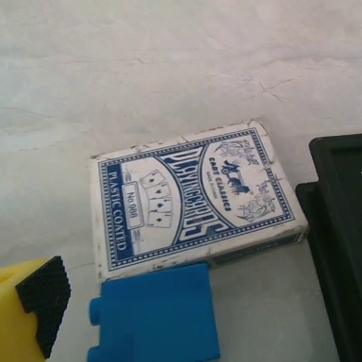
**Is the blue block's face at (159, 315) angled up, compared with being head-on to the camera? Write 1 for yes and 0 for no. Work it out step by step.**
Normal (right, down, forward): x=-0.10, y=-0.53, z=-0.84
Result: 1

